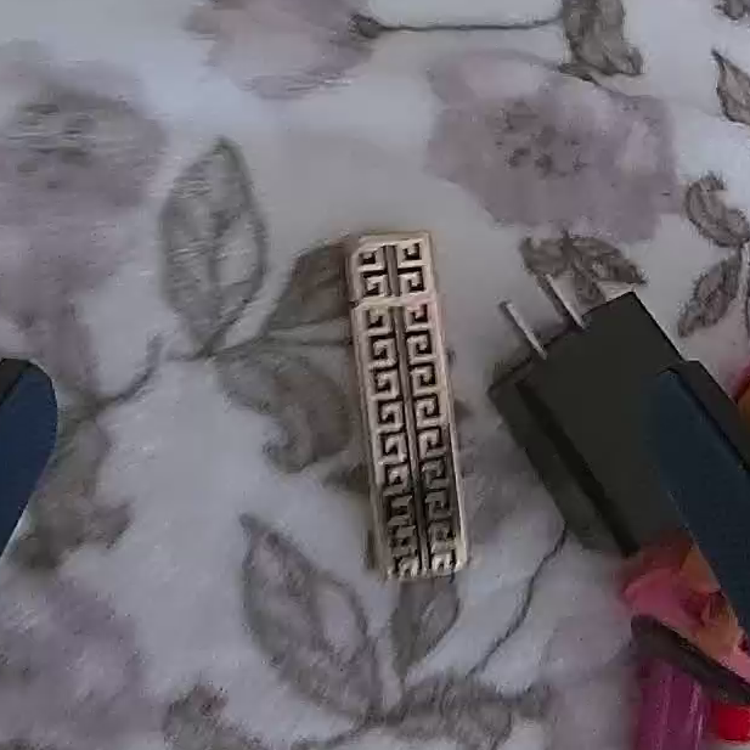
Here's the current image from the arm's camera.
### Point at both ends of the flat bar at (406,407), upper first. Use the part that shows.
(390,232) and (420,580)

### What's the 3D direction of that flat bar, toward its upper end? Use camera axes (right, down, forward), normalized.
[-0.08, -1.00, 0.01]

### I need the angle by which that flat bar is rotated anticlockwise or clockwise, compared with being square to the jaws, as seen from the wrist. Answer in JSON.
{"direction": "anticlockwise", "degrees": 5}

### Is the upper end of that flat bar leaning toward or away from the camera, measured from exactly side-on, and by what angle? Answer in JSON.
{"direction": "toward", "degrees": 2}

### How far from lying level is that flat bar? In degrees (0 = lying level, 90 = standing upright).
1 degree.

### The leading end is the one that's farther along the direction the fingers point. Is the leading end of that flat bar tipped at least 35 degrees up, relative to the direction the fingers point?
Yes.

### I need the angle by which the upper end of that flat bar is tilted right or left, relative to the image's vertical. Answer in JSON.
{"direction": "left", "degrees": 5}

